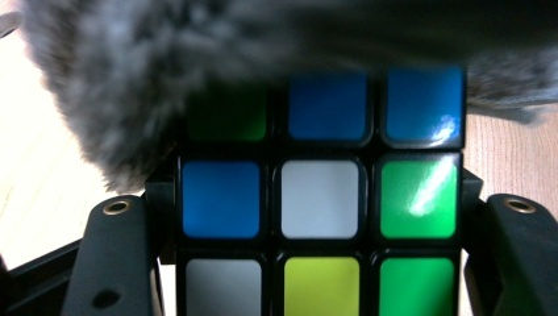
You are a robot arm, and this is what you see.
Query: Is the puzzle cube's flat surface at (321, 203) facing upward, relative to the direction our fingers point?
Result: yes
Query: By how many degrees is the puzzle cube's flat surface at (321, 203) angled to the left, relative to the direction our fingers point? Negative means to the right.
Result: 2
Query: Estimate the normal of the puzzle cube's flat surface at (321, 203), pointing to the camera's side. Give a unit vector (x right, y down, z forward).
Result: x=-0.04, y=0.00, z=-1.00
